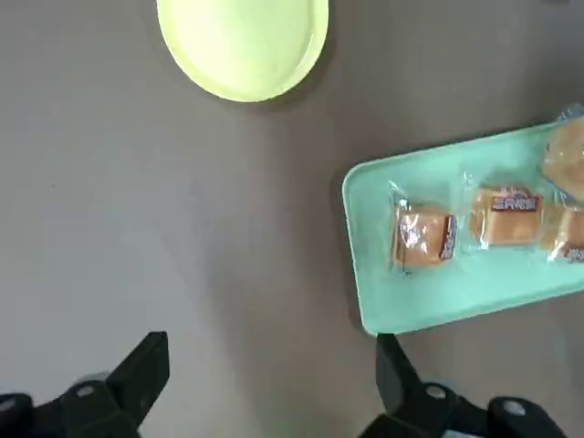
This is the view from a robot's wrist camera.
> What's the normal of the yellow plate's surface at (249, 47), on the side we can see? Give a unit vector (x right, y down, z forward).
x=0.09, y=0.25, z=-0.97
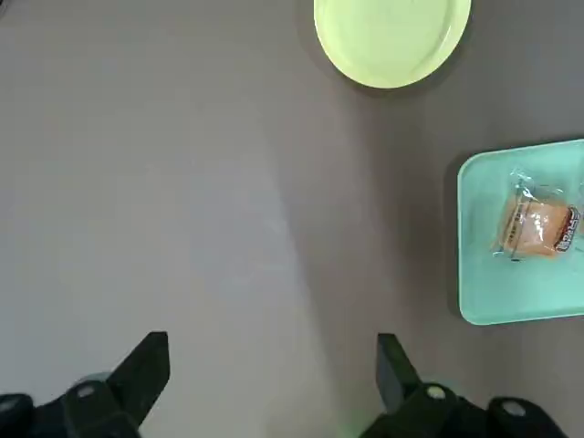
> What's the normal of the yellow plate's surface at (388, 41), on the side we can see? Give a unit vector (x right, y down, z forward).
x=-0.05, y=0.24, z=-0.97
